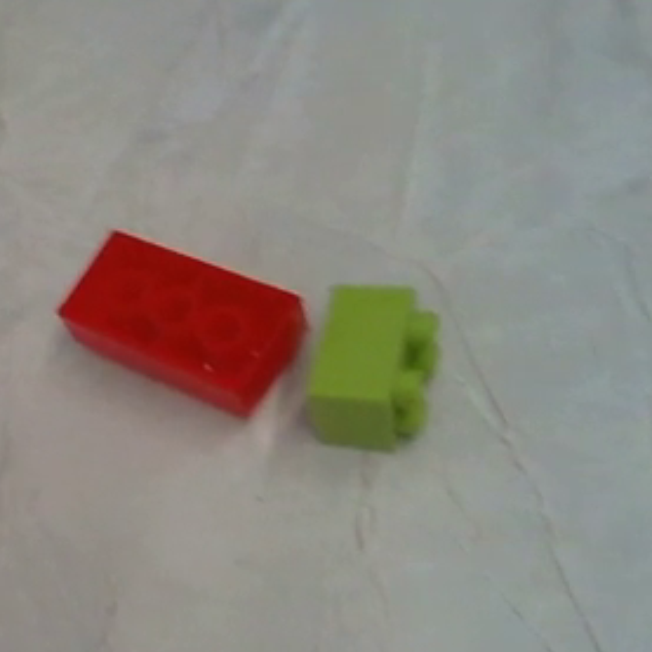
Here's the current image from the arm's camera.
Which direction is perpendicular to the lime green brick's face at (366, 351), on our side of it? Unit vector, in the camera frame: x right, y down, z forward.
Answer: [-0.10, -0.47, -0.88]
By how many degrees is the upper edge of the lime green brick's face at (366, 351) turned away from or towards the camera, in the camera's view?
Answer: away from the camera by 26°
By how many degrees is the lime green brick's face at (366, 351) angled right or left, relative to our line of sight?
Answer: left by 4°
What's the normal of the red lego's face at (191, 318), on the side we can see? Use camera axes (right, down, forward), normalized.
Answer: [-0.17, -0.42, -0.89]
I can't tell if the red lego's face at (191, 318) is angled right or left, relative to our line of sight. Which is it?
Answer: left
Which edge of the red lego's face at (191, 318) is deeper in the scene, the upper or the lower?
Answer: the upper edge
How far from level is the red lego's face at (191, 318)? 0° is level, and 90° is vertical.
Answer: 5°
